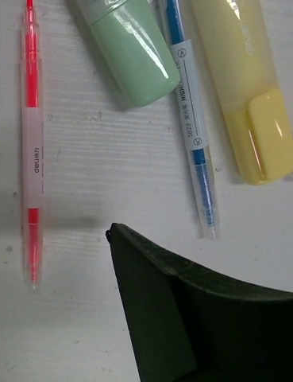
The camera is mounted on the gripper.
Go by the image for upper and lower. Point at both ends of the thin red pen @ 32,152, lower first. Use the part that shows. 34,289 and 30,0
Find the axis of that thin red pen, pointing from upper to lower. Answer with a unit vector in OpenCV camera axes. (-0.10, 0.95, 0.30)
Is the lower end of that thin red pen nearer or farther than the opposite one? Farther.
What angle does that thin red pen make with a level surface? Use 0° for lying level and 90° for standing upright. 0°.
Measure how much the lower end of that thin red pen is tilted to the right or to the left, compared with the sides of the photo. 1° to the right.
